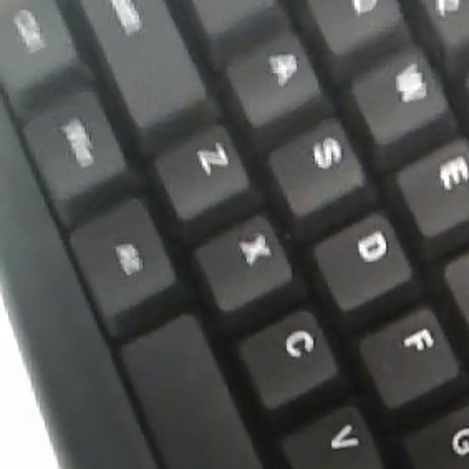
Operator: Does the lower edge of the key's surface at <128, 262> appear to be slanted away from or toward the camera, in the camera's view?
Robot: toward
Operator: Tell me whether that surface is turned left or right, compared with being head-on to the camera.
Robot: left
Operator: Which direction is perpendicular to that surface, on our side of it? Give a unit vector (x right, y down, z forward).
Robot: [-0.48, -0.19, -0.85]
